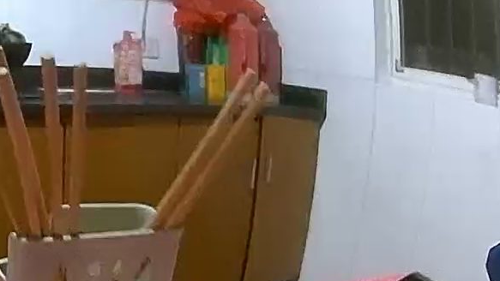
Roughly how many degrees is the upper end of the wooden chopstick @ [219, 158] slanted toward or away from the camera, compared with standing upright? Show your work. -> Ends: upper [268, 85]; lower [167, 228]
Axis, lower to upper (right, down, forward): (0.61, -0.78, -0.13)
Up: (0.12, -0.99, -0.10)
Result: toward by 5°
